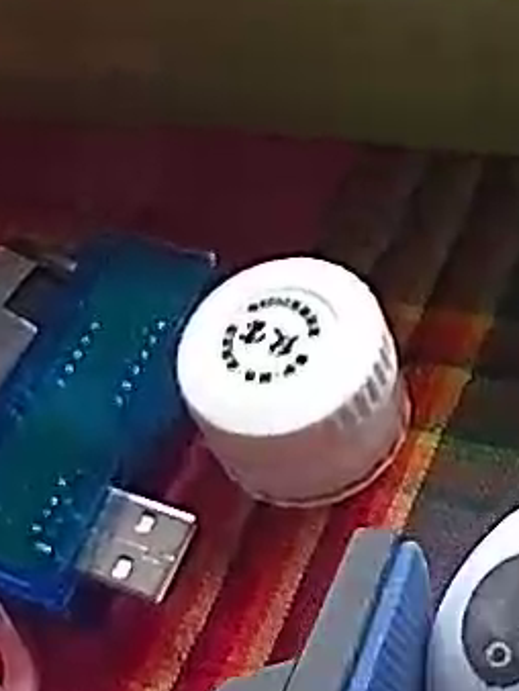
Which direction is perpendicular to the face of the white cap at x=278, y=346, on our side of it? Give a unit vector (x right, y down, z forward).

[-0.29, -0.56, -0.77]

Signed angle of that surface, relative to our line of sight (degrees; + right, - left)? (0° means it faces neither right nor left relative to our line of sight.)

-20

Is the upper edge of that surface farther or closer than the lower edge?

Farther

